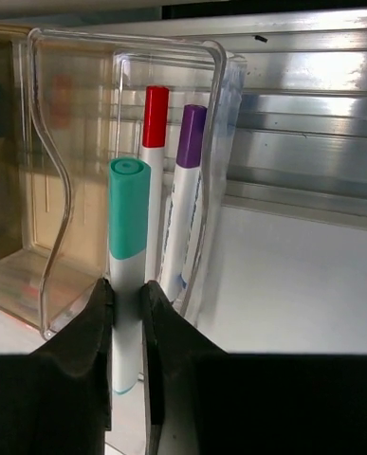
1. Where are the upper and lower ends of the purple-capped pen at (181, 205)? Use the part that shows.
(196, 105) and (166, 301)
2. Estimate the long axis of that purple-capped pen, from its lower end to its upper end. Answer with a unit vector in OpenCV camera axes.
[0.14, -0.88, -0.45]
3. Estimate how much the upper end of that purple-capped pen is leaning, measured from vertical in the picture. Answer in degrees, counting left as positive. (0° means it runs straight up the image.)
-9
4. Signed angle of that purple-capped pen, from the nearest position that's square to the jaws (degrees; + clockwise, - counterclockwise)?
5
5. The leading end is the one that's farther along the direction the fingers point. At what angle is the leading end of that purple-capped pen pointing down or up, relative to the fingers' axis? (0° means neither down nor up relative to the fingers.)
70° up
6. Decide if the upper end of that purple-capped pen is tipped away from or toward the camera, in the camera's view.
toward
